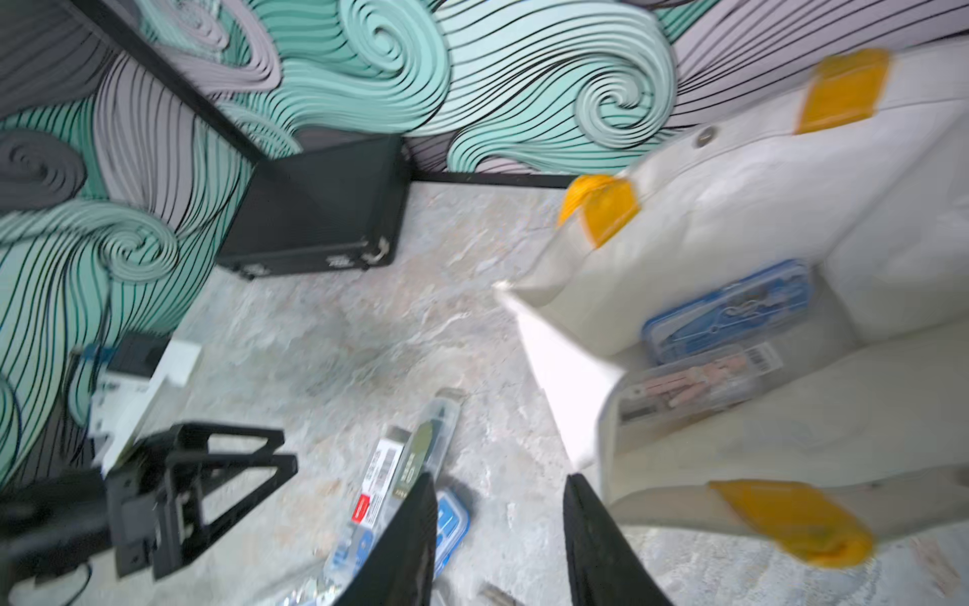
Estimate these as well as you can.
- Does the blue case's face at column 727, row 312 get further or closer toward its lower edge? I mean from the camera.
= Further
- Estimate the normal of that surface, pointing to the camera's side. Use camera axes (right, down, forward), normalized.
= (-0.01, 0.32, -0.95)
